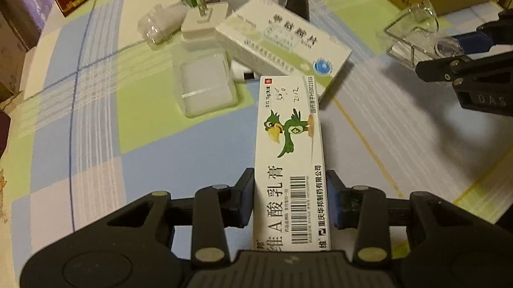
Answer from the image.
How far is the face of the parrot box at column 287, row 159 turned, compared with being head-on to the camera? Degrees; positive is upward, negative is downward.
27

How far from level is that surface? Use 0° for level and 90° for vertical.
4 degrees

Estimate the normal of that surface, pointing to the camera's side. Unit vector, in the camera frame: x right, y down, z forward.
[-0.10, -0.51, -0.86]

